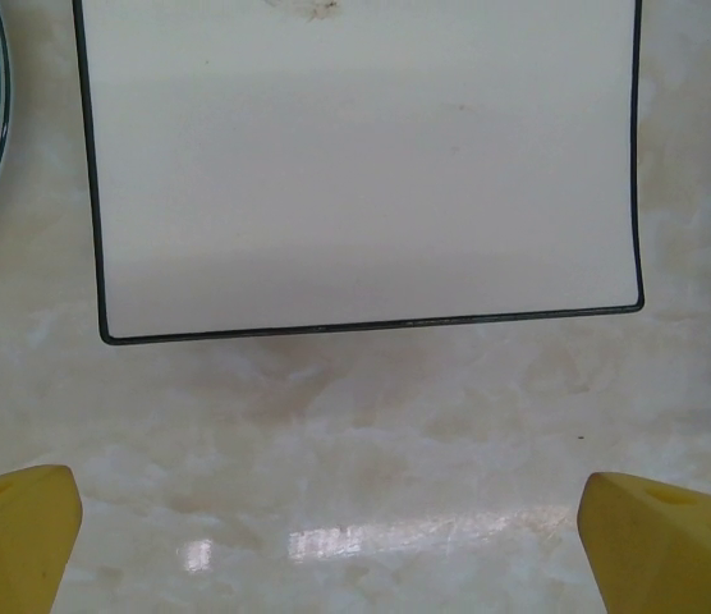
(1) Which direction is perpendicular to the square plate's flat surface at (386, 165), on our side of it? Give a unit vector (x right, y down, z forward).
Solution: (0.11, 0.04, -0.99)
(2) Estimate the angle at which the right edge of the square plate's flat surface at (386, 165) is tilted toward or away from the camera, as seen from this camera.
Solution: 10 deg away
